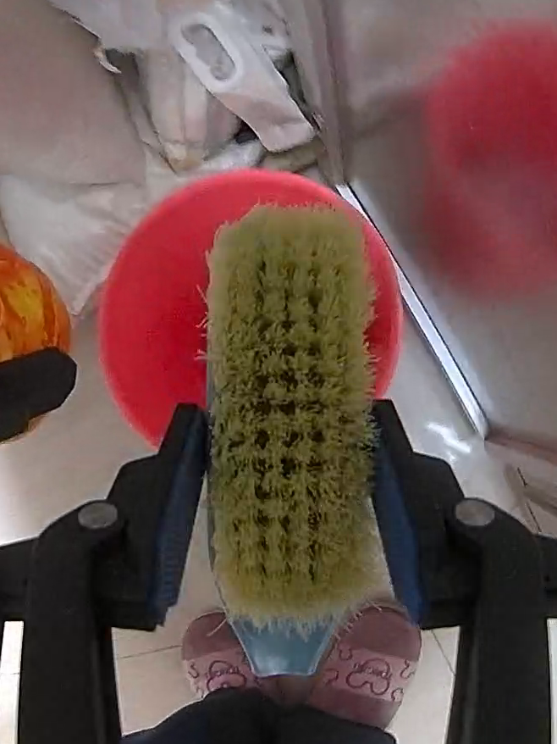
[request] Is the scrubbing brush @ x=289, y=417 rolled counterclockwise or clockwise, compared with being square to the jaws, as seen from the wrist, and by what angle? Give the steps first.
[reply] Ends: upper x=283, y=206; lower x=295, y=626
Axis, lower to upper (right, down, forward): [-0.03, -1.00, 0.03]
Fingers: [0.01, -0.42, 0.91]
Result: 2° CCW
